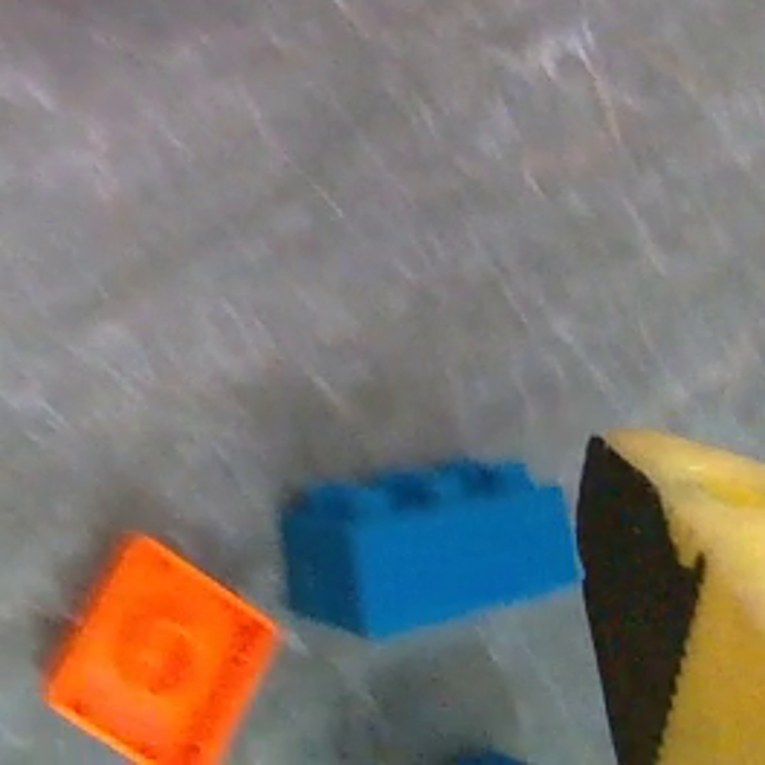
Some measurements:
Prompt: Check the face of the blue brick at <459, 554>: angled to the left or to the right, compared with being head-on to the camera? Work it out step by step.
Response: Normal (right, down, forward): (0.49, -0.03, -0.87)
Result: To the right.

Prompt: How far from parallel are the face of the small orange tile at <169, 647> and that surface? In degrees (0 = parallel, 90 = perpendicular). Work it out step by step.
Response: Normal (right, down, forward): (0.48, -0.04, -0.88)
Other normal: (0.49, -0.03, -0.87)
Result: 1°.

